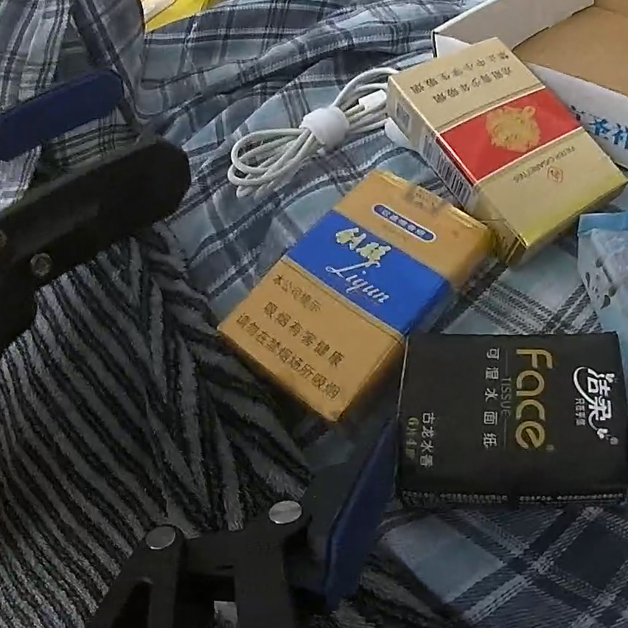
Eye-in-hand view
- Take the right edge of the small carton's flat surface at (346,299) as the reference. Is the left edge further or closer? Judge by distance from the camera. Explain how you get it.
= Normal (right, down, forward): x=-0.22, y=-0.47, z=-0.86
Result: Further
